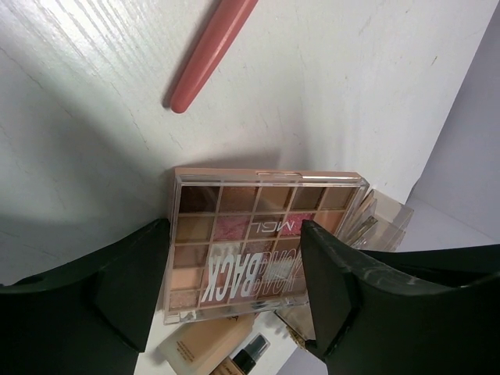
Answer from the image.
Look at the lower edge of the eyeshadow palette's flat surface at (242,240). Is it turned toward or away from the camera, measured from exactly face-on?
away from the camera
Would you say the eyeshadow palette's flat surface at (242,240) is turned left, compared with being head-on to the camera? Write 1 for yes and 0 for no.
0
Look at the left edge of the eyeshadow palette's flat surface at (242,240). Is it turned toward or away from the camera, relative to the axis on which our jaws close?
toward the camera
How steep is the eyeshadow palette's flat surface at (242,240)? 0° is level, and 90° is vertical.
27 deg
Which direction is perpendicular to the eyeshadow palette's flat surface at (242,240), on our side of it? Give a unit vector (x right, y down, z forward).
(0.32, 0.57, -0.76)
